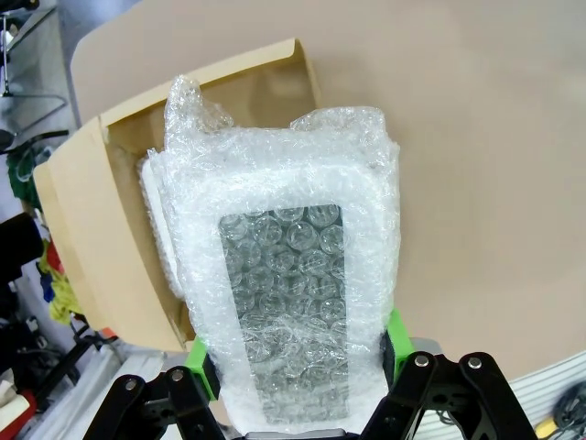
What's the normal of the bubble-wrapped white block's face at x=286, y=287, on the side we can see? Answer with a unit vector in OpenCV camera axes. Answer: x=0.03, y=0.33, z=-0.94
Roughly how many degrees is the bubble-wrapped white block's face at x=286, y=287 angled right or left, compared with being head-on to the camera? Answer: Right by 1°
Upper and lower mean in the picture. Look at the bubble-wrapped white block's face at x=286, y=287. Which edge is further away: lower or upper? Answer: The lower edge
